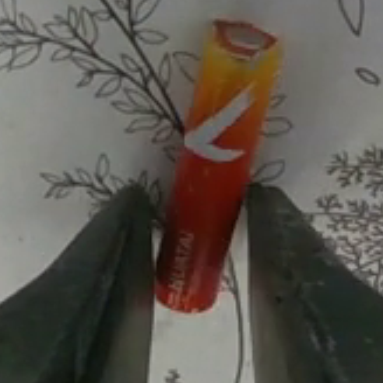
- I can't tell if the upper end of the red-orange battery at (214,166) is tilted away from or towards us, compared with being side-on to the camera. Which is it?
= Towards
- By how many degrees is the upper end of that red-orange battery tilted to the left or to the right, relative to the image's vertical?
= 14° right
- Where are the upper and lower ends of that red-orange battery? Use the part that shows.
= (250,24) and (177,310)
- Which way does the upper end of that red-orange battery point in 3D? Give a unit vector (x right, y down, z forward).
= x=0.20, y=-0.81, z=-0.54
